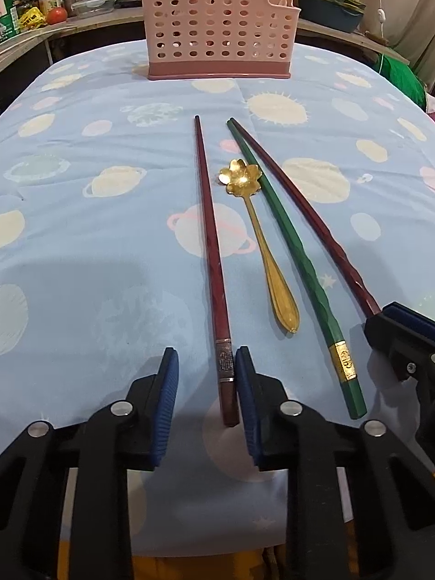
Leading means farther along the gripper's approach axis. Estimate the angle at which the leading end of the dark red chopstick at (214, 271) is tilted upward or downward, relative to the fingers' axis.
47° upward
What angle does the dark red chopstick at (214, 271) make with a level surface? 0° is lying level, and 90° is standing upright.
0°
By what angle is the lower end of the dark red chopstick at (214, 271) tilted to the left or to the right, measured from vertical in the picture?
6° to the right
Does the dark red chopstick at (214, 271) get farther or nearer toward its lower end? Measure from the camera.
nearer
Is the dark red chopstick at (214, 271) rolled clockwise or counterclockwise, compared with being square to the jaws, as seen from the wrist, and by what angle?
6° counterclockwise
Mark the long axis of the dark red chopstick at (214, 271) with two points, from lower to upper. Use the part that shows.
(230, 426) and (196, 115)
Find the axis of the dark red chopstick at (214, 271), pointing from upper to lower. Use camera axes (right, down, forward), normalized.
(0.10, 0.90, -0.43)
